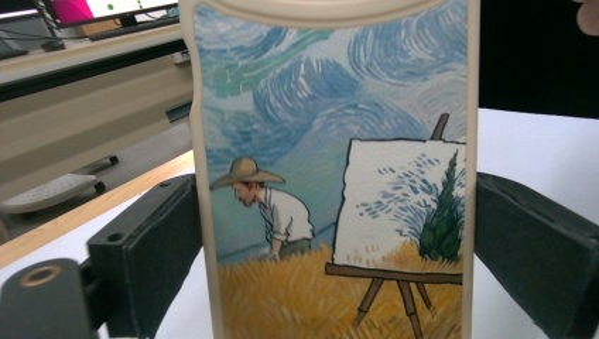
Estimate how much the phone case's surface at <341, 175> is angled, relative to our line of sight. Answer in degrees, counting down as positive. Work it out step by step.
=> Normal (right, down, forward): [-0.02, 0.04, -1.00]
Result: 3
